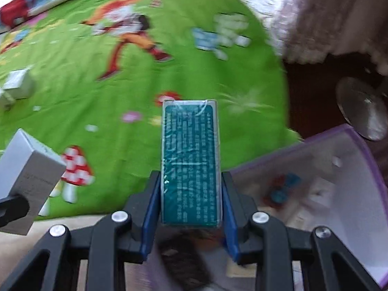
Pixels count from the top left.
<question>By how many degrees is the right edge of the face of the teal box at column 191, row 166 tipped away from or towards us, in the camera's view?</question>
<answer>1° towards</answer>
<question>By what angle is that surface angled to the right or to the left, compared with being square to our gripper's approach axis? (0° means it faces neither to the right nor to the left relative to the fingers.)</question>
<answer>1° left</answer>
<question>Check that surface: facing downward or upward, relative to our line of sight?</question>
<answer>up</answer>
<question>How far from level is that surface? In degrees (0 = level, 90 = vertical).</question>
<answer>6°</answer>
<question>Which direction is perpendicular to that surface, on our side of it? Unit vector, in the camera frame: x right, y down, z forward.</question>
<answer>(0.00, -0.28, -0.96)</answer>
